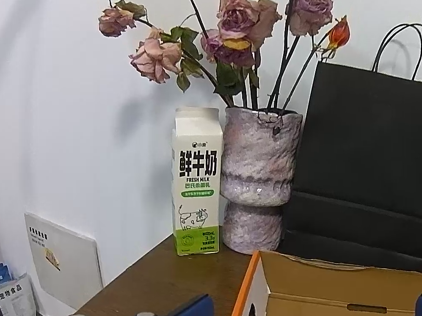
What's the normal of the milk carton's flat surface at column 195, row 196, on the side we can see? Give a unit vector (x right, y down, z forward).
(0.17, 0.21, -0.96)
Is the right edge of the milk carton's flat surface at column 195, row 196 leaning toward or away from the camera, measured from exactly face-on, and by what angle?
away by 8°
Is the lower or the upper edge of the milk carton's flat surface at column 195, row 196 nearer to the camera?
upper
